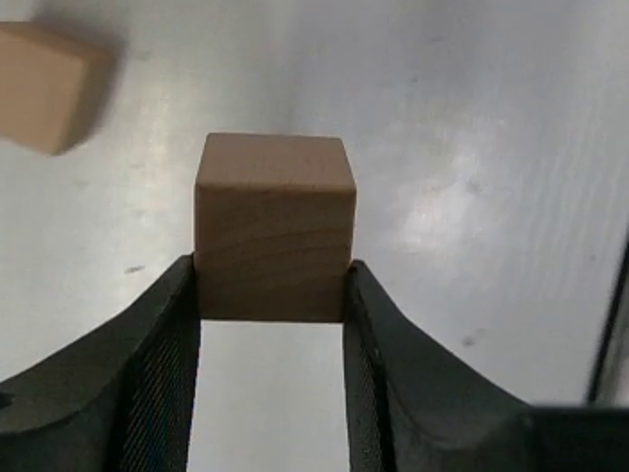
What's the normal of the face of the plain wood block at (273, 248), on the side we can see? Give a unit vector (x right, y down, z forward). (0.03, 0.39, -0.92)
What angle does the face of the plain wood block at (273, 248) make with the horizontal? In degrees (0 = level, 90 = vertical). 6 degrees
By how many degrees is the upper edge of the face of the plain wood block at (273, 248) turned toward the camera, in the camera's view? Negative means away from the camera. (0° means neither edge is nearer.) 24
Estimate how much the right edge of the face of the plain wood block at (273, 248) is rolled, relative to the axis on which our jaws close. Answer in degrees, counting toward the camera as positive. -1
